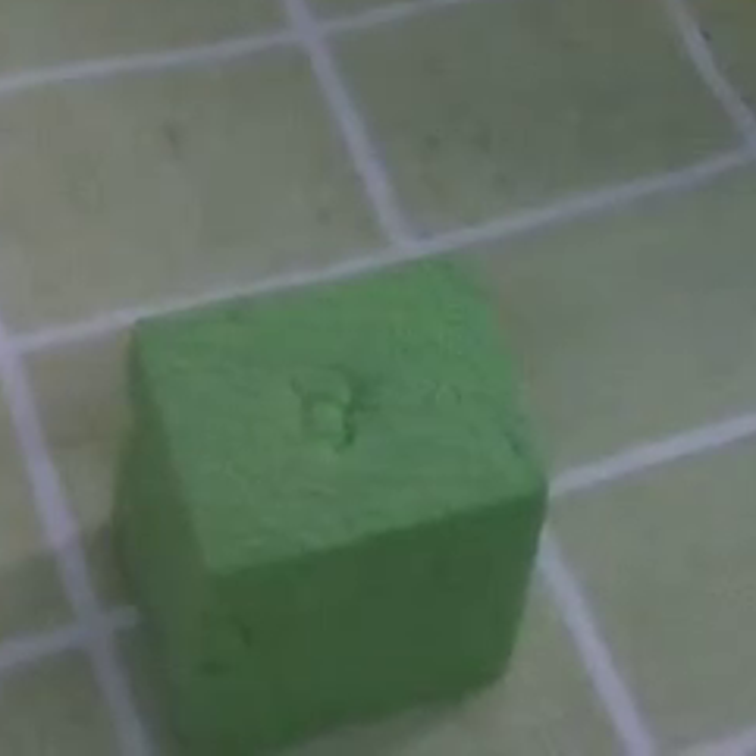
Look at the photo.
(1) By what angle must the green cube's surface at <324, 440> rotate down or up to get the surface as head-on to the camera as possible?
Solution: turn it down by 36°
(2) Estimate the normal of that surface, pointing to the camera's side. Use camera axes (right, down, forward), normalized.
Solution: x=0.09, y=-0.61, z=-0.79
